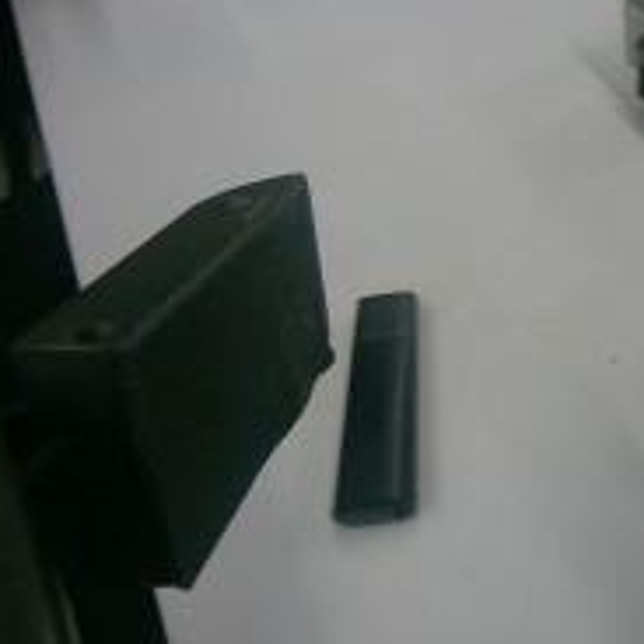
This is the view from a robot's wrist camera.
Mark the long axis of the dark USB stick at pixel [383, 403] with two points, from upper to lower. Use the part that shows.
[386, 291] and [379, 523]

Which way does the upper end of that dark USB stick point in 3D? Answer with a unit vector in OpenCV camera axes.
[0.06, -0.80, 0.60]

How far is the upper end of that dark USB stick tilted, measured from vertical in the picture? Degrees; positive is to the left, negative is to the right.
-2

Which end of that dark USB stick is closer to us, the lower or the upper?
lower

